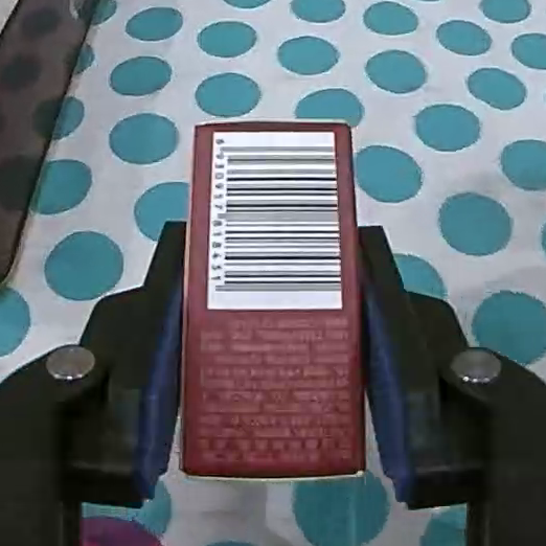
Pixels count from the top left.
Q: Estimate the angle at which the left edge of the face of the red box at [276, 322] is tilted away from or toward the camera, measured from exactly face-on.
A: 2° toward
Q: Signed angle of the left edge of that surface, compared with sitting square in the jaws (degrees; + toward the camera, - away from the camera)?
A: 0
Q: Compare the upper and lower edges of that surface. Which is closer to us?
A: lower
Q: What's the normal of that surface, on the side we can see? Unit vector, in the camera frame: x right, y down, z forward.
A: [0.03, -0.24, -0.97]
